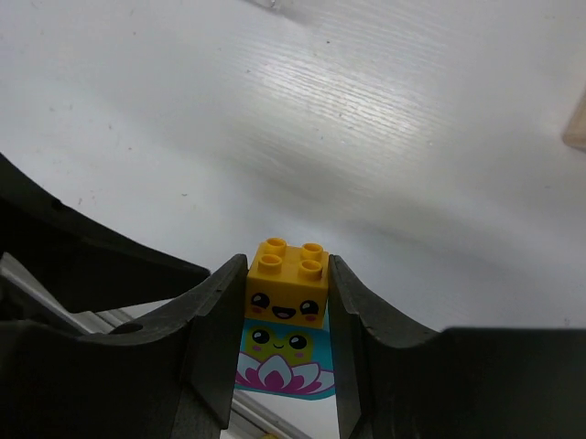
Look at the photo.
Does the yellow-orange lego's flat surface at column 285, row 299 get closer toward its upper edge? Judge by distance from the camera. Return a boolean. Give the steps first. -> Normal (right, down, forward): x=-0.09, y=0.36, z=-0.93
Result: true
